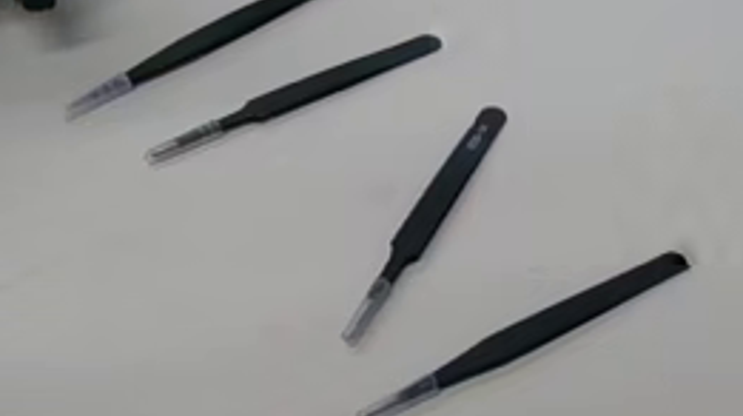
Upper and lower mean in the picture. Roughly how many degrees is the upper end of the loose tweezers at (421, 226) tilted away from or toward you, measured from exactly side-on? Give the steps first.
Ends: upper (498, 106); lower (347, 342)
Axis, lower to upper (right, down, forward): x=0.45, y=-0.66, z=0.60
Result: away by 38 degrees

